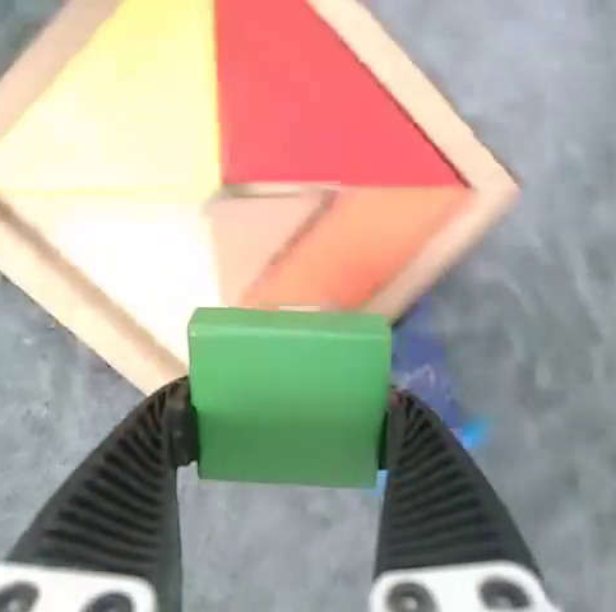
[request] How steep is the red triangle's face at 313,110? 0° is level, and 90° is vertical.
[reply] 1°
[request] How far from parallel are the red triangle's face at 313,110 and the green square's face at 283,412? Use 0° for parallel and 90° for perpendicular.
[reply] 12°
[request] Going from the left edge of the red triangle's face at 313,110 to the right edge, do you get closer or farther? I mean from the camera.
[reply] farther
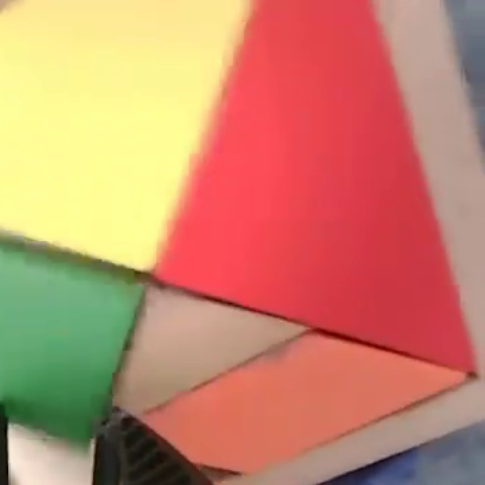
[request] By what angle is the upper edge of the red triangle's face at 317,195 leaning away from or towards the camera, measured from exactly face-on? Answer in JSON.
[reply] {"direction": "towards", "degrees": 16}
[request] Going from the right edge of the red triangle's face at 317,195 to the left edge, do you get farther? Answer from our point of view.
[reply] no
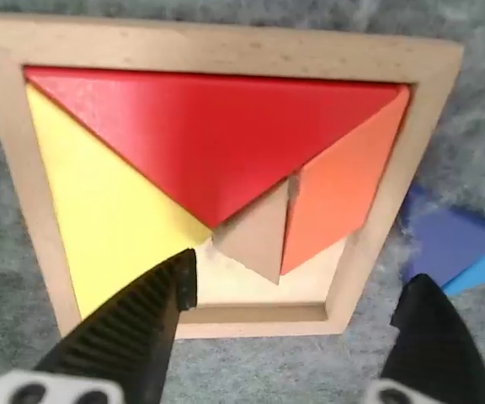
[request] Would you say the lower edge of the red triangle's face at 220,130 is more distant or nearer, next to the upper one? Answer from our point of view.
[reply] more distant
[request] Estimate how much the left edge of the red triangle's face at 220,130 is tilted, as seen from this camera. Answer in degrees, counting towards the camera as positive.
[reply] 5
